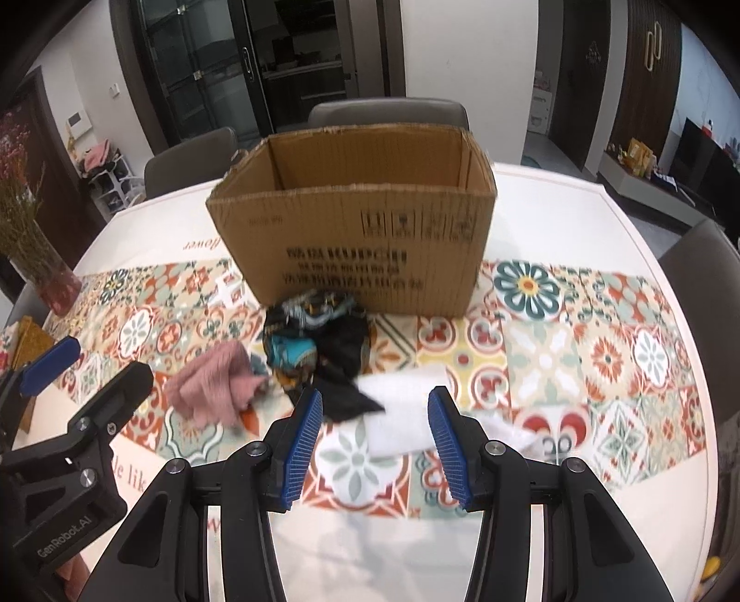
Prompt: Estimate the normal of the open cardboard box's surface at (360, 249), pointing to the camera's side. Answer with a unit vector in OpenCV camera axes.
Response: (-0.14, 0.80, -0.58)

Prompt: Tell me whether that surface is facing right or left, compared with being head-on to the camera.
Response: Left.

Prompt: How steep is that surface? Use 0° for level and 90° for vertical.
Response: 89 deg.

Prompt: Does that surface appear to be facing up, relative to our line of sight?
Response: No.

